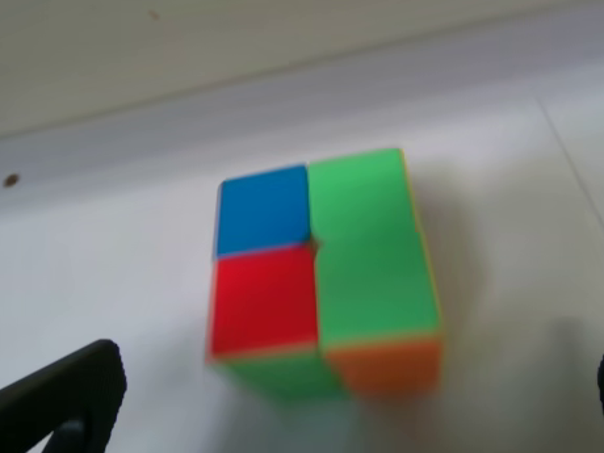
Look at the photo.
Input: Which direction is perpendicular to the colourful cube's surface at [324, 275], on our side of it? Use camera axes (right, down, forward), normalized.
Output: x=-0.24, y=-0.55, z=-0.80
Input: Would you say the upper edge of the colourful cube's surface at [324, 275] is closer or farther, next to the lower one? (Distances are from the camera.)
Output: Farther
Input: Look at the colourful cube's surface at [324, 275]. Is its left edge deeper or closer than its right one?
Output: Deeper
